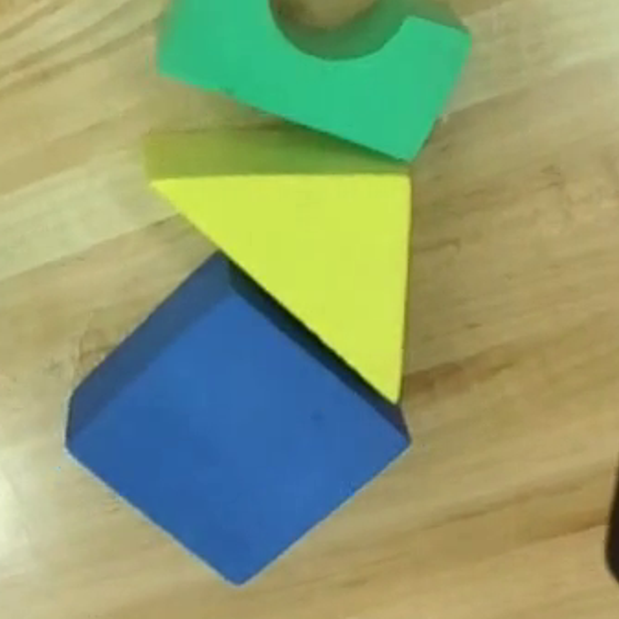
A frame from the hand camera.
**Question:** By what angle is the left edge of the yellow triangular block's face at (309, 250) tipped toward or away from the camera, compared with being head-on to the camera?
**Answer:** Toward by 6 degrees

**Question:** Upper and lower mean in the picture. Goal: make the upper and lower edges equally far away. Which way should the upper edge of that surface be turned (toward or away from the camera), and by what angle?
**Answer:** Turn it away from the camera by 23 degrees

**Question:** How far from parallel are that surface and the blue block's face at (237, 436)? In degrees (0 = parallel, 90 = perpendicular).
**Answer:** 0 degrees

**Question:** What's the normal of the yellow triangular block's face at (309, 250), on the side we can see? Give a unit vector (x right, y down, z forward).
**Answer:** (0.09, 0.43, -0.90)

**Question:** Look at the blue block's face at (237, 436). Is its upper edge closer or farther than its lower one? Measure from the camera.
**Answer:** Closer

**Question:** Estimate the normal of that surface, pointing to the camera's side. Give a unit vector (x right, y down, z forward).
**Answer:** (0.09, 0.43, -0.90)

